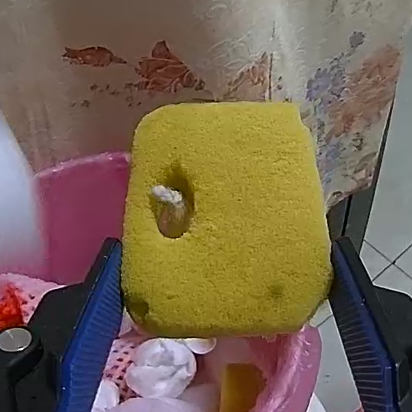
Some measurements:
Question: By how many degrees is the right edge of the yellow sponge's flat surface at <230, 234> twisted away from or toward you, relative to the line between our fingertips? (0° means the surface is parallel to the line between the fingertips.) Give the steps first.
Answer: Normal (right, down, forward): [-0.07, -0.41, -0.91]
Line between the fingertips: [1.00, 0.01, -0.04]
Result: 2° toward

